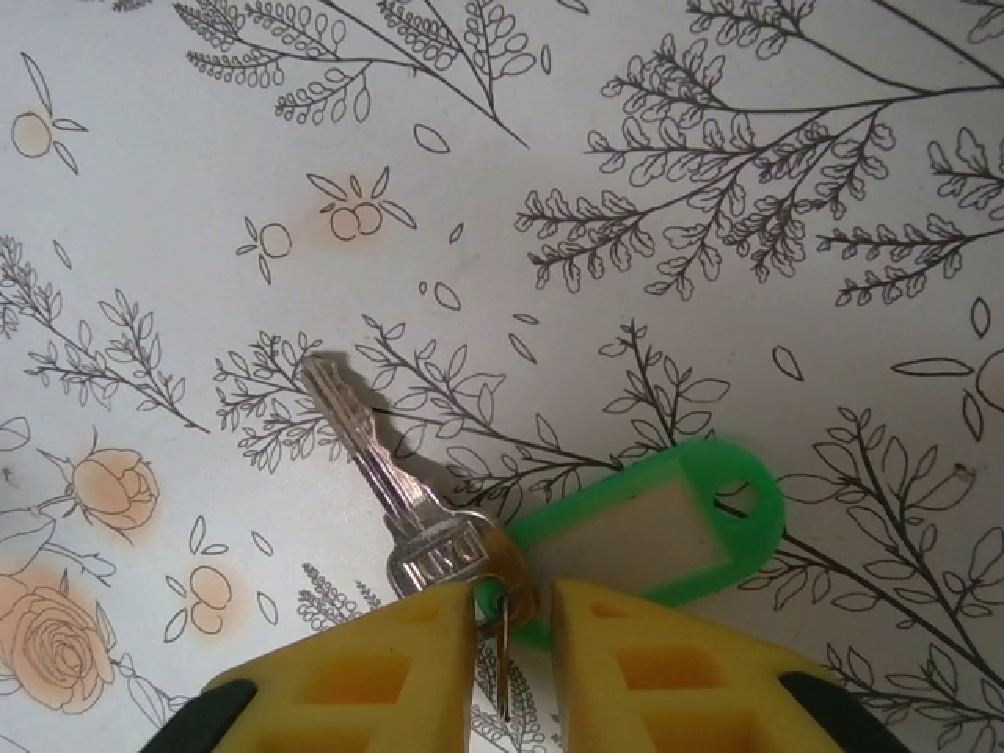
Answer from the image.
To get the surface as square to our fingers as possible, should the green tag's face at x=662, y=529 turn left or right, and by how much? turn it 14° right
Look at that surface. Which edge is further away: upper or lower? lower
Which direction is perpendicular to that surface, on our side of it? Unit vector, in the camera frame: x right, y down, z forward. x=-0.23, y=0.13, z=-0.96
